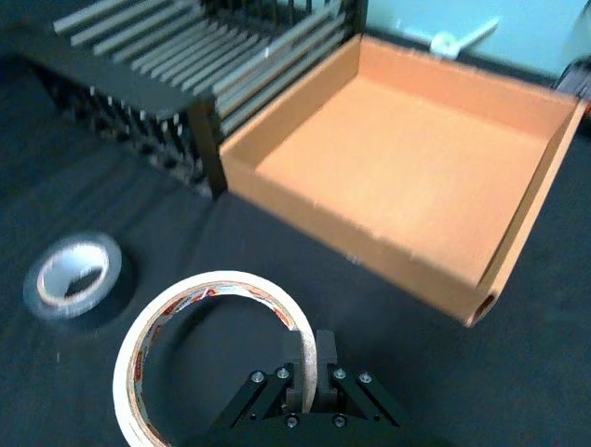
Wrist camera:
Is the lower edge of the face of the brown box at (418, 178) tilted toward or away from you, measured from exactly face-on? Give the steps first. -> Normal (right, down, forward): [-0.05, -0.61, -0.79]
Result: toward me
